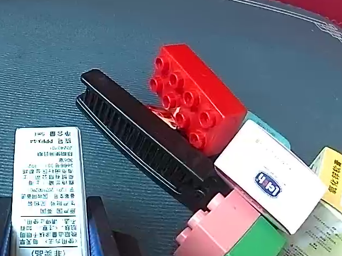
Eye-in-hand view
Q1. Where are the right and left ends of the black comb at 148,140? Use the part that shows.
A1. 216,204 and 78,78

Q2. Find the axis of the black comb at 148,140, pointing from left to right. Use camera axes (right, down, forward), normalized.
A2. (0.74, 0.63, -0.26)

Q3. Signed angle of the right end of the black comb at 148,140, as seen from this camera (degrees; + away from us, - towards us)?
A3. -18

